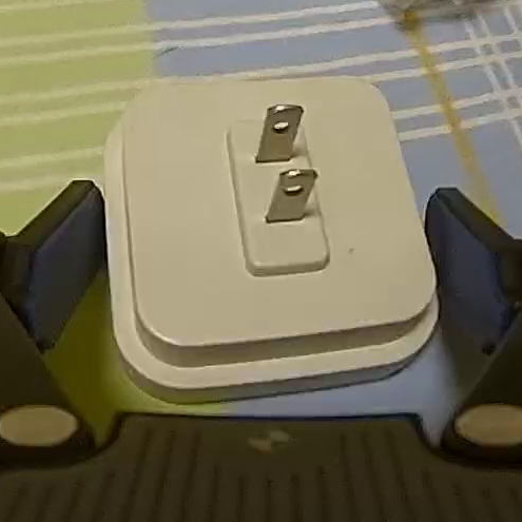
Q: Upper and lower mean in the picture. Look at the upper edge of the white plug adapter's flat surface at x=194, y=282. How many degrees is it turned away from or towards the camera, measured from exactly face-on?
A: 22° away from the camera
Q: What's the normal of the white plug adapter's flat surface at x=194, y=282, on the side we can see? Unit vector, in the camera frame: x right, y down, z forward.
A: [0.10, -0.39, -0.91]
